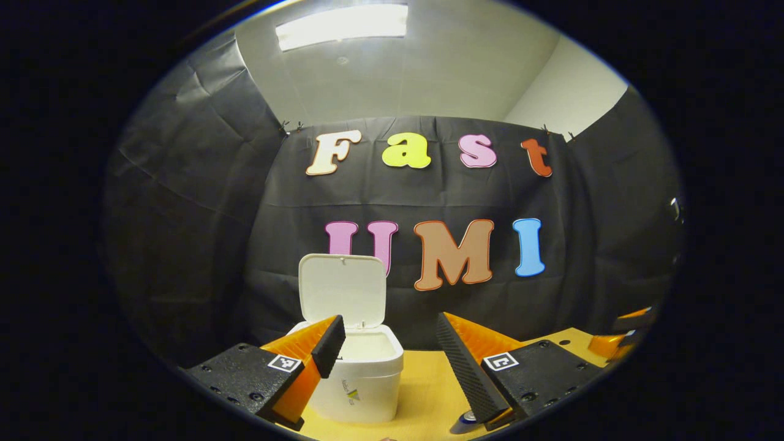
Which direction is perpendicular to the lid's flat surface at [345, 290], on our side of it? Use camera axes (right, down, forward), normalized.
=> x=0.23, y=-0.09, z=-0.97
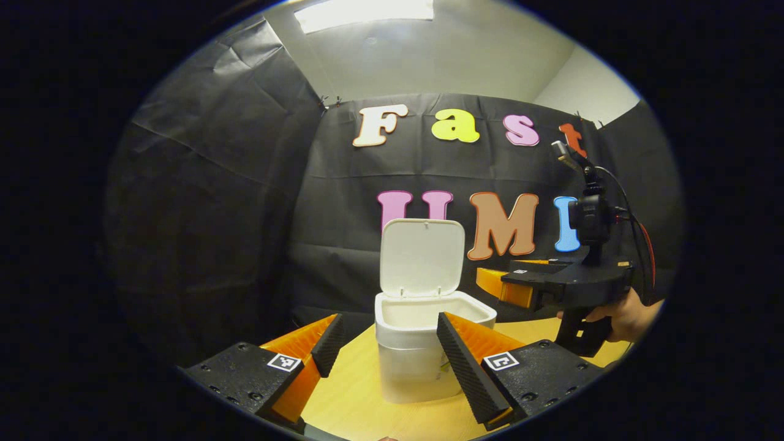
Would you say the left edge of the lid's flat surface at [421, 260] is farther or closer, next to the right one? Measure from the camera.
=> closer
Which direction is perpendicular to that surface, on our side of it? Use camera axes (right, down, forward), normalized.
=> x=0.12, y=0.05, z=-0.99
